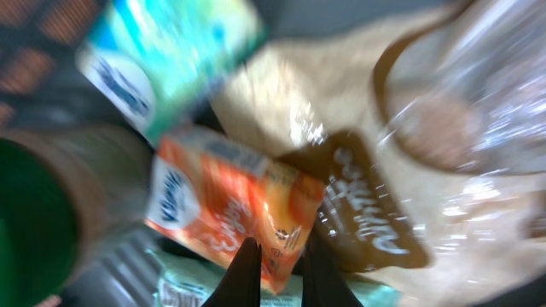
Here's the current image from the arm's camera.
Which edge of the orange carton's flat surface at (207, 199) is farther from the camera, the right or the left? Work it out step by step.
Normal (right, down, forward): (-0.44, 0.21, -0.87)
Result: Left.
